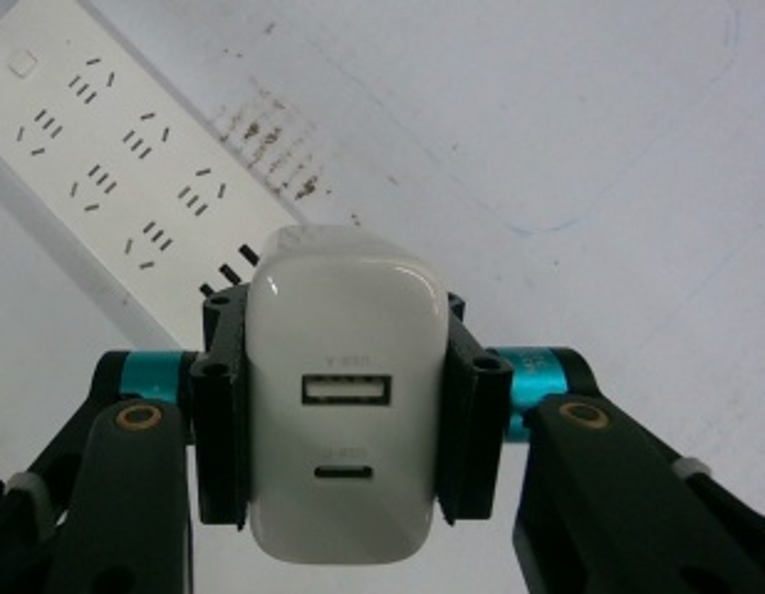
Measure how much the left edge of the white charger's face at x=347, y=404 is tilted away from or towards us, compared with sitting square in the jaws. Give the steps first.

Normal (right, down, forward): (0.19, 0.22, -0.96)
Line between the fingertips: (0.98, 0.01, 0.21)
Result: 0°

